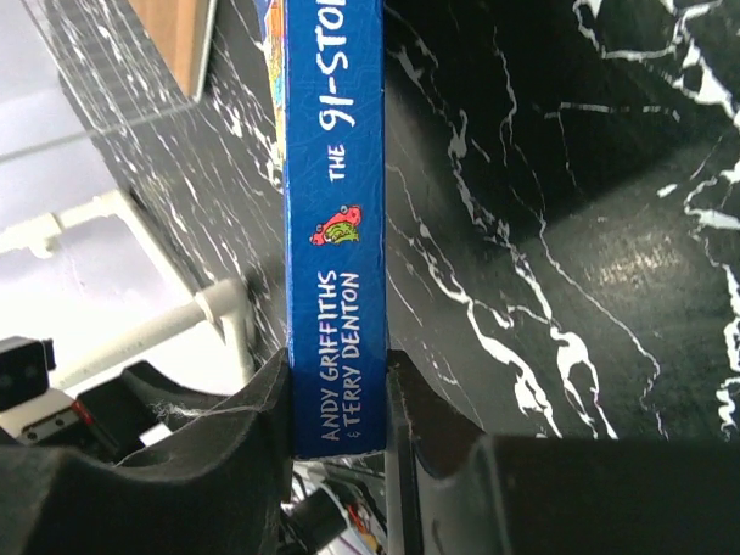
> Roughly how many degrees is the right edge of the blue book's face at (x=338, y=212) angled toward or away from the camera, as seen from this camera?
2° away
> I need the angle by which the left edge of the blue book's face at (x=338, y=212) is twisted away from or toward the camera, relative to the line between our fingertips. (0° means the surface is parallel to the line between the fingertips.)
5° toward
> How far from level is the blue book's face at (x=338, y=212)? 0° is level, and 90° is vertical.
65°
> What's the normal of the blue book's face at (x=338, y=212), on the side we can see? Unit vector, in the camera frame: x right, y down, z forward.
(0.09, 0.10, -0.99)
